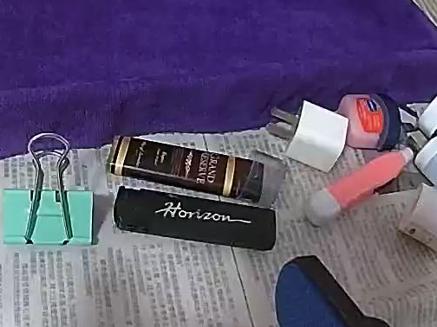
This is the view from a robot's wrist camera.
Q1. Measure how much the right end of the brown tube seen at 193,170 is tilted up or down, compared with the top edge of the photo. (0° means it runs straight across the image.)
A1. 11 degrees down

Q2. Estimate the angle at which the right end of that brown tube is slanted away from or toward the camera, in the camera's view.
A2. 1 degree away

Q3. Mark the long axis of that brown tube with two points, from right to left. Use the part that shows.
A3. 275,186 and 110,153

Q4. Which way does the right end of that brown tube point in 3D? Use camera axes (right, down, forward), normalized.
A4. x=0.98, y=0.20, z=0.07

